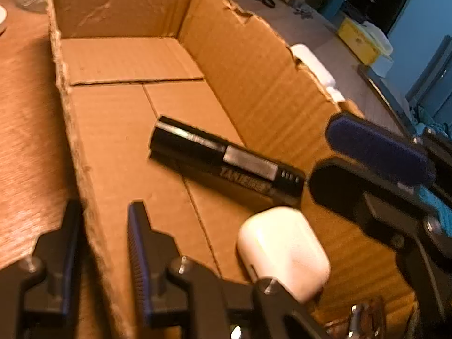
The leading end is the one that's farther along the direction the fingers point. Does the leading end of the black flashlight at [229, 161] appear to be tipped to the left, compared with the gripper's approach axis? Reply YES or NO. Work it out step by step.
Ends: left [153, 130]; right [303, 193]
Axis, right to left (right, down, forward): x=-0.92, y=-0.38, z=-0.12
Fingers: x=-0.41, y=-0.36, z=0.84
Result: YES
